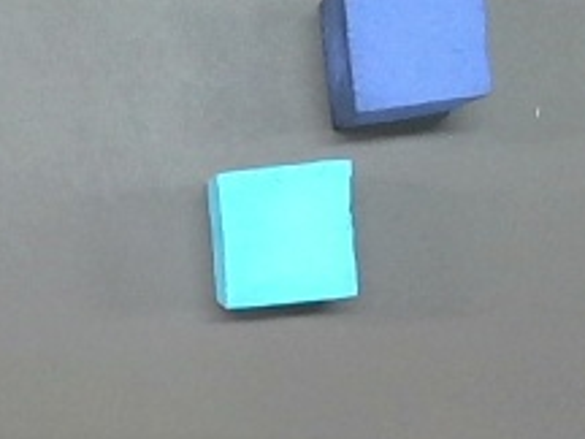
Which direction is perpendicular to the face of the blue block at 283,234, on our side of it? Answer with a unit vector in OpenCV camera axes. x=0.10, y=-0.02, z=-0.99
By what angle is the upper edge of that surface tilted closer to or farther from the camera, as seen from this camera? 0°
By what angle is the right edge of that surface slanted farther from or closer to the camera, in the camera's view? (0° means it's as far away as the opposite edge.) 5° farther from the camera
